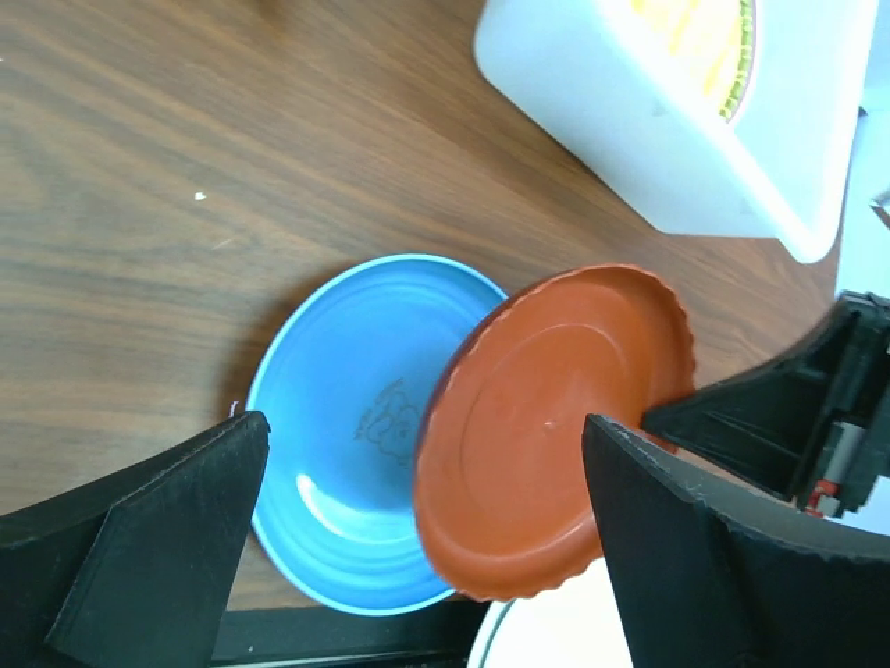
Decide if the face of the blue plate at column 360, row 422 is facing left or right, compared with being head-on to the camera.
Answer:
Right.
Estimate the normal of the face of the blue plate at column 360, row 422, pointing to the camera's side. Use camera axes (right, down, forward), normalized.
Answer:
(0.60, 0.01, -0.80)
